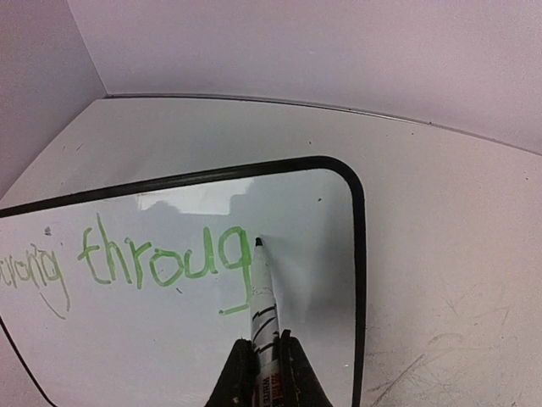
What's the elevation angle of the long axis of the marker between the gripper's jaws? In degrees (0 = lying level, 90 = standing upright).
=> 28 degrees
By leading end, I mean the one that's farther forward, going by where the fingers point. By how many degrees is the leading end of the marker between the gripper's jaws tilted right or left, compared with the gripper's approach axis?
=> left by 3 degrees
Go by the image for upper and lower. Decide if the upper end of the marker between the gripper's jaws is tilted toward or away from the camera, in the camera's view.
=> away from the camera
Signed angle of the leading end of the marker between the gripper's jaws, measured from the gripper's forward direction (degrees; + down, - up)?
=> 5
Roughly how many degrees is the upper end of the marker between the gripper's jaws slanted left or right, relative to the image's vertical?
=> left by 5 degrees
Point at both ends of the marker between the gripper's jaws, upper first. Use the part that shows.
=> (257,237) and (272,406)
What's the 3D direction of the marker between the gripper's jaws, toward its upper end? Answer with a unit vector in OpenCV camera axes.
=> (-0.08, -0.36, 0.93)
